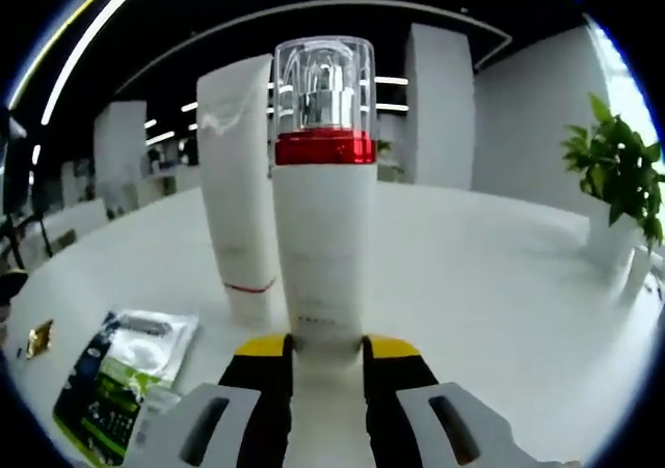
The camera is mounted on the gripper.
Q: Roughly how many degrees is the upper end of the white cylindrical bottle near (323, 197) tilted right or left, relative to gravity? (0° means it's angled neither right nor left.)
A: 1° left.
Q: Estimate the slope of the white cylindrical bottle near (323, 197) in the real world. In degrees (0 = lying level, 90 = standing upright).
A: 85°.
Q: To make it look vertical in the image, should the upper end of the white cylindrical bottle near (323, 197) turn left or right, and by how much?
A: Turn it 2° right.
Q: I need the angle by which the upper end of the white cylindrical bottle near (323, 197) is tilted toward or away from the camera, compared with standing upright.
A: 4° away.
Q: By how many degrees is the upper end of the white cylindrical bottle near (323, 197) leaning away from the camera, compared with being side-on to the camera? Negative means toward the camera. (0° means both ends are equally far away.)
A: -15
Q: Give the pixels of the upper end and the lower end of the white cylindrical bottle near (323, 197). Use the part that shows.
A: (319, 36) and (330, 360)
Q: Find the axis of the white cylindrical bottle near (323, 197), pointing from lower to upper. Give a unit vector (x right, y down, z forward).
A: [-0.02, -0.95, -0.31]
